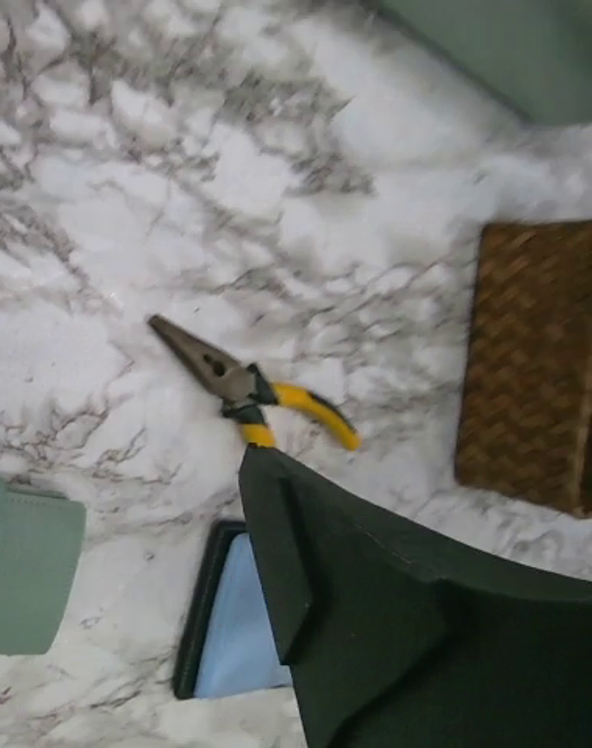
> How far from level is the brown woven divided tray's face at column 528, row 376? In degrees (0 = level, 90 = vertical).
90°
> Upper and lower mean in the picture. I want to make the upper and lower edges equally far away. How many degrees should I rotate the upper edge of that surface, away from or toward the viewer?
turn it away from the viewer by 2°
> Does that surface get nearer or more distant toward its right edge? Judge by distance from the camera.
nearer
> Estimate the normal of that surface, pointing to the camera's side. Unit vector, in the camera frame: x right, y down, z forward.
[-0.70, 0.03, -0.71]
